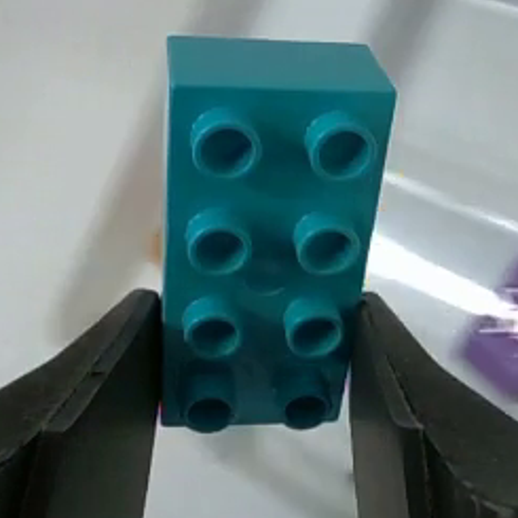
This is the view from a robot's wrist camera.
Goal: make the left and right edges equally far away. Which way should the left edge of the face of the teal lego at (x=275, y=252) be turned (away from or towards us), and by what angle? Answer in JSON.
{"turn": "away", "degrees": 4}

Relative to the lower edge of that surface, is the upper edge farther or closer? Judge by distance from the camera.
Closer

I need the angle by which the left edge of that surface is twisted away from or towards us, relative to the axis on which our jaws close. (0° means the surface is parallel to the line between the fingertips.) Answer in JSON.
{"direction": "towards", "degrees": 5}

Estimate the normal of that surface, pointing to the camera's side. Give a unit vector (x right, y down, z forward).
(0.04, 0.56, -0.83)

